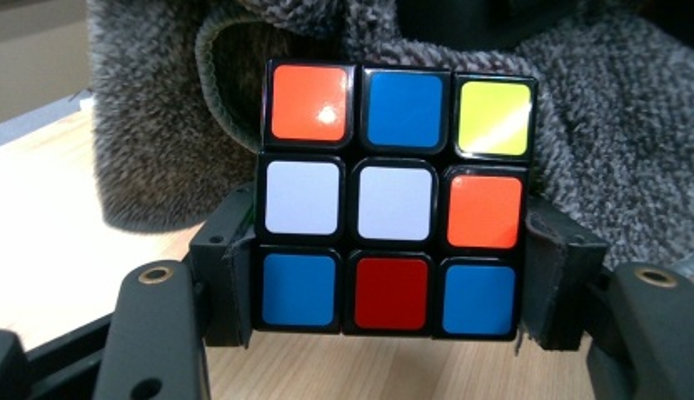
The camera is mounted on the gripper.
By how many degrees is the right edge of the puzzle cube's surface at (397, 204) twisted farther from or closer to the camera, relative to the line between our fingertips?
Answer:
Closer by 1°.
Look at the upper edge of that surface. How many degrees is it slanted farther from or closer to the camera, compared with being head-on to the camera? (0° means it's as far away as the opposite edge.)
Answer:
Closer by 5°.
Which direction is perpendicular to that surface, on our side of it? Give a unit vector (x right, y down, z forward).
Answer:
[0.01, 0.07, -1.00]
